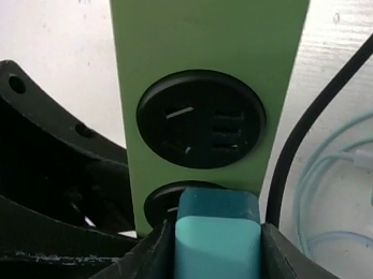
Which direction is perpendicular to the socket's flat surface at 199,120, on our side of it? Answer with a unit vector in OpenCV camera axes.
[-0.06, 0.70, -0.71]
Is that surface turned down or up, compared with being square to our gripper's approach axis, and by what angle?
0°
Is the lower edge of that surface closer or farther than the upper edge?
farther
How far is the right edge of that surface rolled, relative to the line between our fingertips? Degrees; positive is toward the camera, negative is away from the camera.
0
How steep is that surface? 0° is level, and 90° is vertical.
56°
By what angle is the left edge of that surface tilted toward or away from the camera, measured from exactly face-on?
3° away
